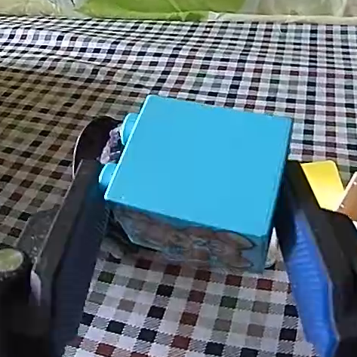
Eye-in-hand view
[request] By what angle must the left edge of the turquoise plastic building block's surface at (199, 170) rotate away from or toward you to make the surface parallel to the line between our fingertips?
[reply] Turn it toward me by 6°
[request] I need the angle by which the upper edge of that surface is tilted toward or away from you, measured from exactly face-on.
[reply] Away by 26°
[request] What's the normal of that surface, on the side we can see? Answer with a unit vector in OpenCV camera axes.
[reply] x=-0.11, y=-0.43, z=-0.90
